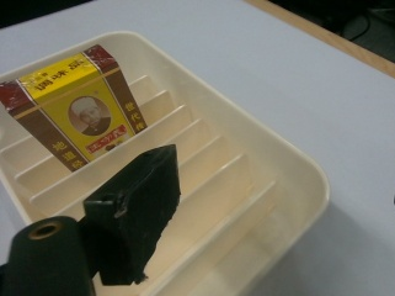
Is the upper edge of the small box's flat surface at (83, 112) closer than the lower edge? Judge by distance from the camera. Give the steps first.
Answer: Normal (right, down, forward): [0.61, 0.59, -0.52]
Result: yes
